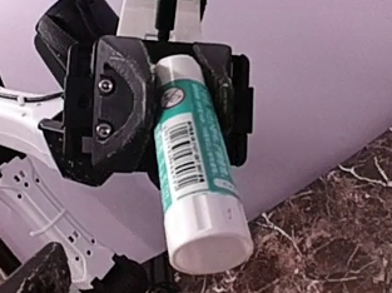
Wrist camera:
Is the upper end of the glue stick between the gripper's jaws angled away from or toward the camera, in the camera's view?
away from the camera
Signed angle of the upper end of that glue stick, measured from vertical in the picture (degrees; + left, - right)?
10
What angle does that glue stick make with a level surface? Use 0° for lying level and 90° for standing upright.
25 degrees
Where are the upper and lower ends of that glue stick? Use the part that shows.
(x=177, y=55) and (x=214, y=273)
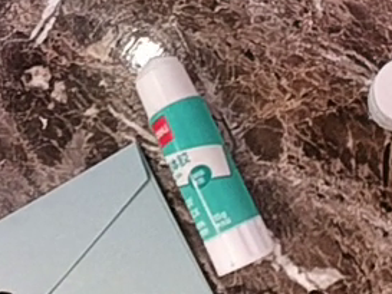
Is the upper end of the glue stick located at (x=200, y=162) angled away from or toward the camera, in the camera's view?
away from the camera
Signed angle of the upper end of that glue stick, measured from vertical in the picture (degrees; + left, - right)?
25
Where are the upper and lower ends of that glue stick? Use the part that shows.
(x=152, y=59) and (x=248, y=265)
